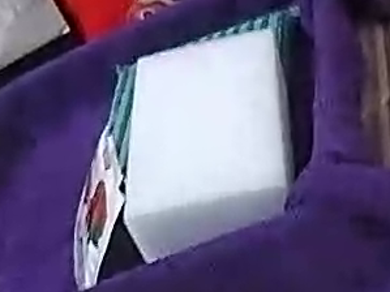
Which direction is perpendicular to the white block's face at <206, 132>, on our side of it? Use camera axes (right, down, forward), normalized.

(-0.33, -0.66, -0.67)

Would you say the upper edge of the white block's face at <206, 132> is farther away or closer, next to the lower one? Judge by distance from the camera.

farther away

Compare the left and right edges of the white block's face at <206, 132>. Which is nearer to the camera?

right

